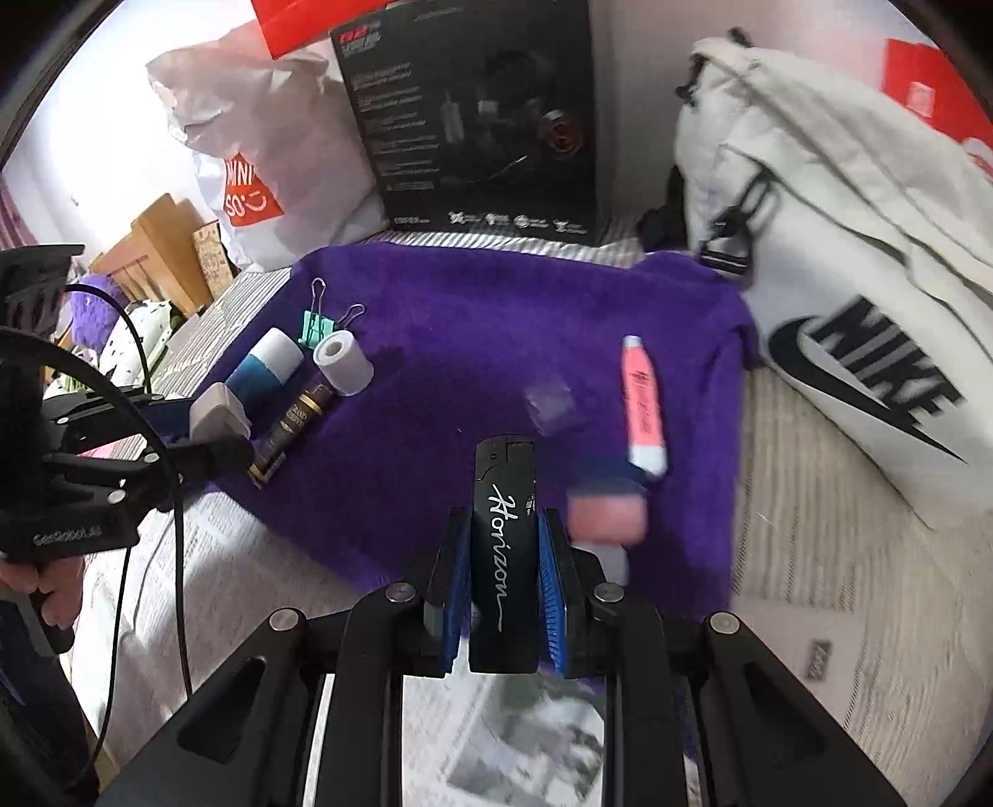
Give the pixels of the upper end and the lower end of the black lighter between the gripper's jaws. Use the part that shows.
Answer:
(504, 436) and (504, 673)
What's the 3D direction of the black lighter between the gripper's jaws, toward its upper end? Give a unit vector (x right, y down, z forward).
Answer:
[0.01, -0.87, 0.49]
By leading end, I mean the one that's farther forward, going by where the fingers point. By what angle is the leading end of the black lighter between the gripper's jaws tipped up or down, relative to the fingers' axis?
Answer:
48° up
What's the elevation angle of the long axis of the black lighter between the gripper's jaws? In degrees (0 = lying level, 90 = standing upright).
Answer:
4°
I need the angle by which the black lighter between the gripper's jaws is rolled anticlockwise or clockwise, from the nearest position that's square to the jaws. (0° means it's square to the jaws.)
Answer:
0°
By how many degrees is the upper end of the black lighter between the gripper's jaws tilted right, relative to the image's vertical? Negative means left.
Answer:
0
